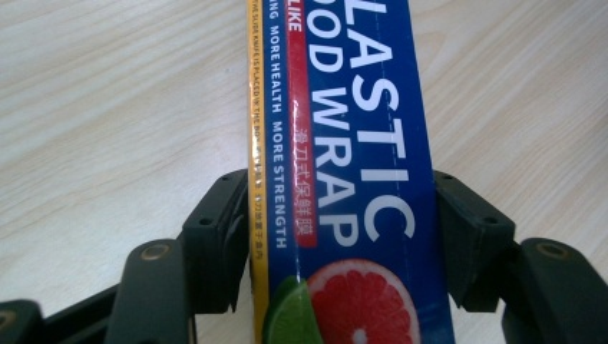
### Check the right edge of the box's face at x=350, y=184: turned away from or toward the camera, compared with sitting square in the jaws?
away

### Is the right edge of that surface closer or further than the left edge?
further

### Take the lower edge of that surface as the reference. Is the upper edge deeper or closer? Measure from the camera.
deeper

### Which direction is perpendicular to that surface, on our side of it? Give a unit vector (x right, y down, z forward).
(0.22, -0.23, -0.95)

